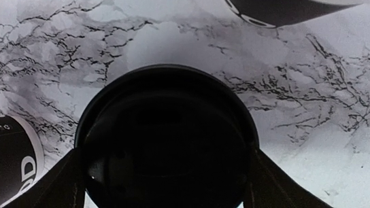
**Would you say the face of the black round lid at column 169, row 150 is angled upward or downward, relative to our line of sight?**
down

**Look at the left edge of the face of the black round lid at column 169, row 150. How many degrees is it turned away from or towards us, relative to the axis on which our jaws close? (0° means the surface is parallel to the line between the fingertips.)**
4° away

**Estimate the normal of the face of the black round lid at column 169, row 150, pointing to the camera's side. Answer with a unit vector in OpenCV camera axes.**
x=0.04, y=0.20, z=-0.98

